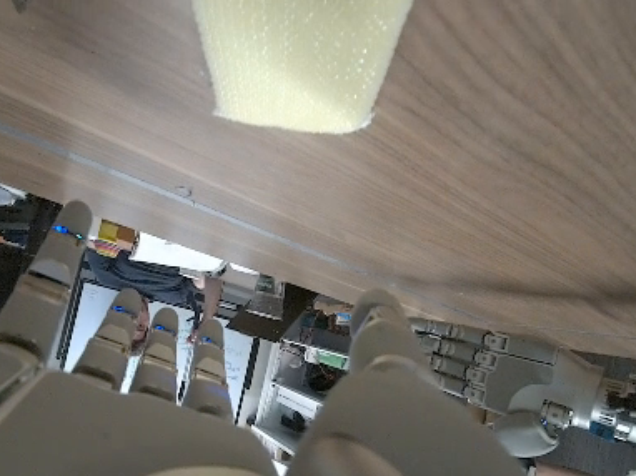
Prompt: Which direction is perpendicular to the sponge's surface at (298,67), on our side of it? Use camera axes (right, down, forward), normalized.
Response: (-0.18, 0.93, -0.33)

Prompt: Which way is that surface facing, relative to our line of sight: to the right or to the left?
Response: left

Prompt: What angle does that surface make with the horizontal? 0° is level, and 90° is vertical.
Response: 4 degrees

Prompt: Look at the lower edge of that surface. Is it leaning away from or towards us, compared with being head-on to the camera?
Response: away

